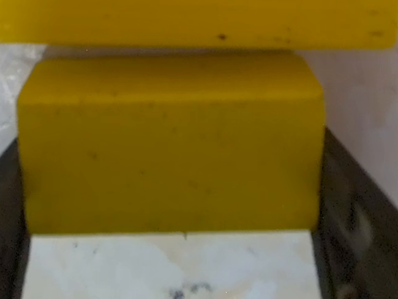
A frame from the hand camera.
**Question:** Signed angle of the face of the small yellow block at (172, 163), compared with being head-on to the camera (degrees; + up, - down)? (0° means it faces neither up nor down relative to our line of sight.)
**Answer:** -35

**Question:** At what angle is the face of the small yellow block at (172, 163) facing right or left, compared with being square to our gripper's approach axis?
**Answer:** 1° right

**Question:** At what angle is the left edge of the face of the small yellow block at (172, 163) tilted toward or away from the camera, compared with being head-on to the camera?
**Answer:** 3° toward

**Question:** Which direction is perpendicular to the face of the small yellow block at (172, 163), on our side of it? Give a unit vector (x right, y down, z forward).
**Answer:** [0.10, 0.55, -0.83]

